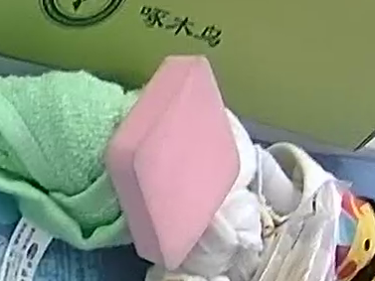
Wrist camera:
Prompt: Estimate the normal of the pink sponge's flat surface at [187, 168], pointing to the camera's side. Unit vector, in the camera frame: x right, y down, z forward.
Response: x=0.64, y=0.08, z=-0.76

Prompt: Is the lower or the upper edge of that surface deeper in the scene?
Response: the lower edge

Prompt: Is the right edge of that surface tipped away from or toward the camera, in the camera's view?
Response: away from the camera

